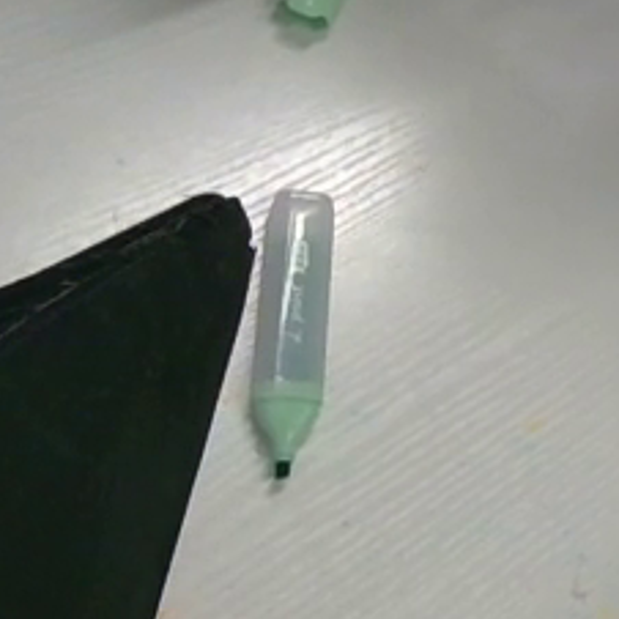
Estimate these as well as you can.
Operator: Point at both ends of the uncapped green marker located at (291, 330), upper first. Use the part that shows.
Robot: (302, 190) and (279, 477)
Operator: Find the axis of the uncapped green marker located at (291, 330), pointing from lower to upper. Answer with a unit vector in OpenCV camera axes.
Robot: [0.05, -0.92, 0.38]
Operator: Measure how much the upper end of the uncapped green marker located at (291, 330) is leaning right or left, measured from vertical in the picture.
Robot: 5 degrees right.
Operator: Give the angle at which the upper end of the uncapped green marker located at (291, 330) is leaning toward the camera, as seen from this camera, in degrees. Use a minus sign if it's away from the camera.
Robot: -21
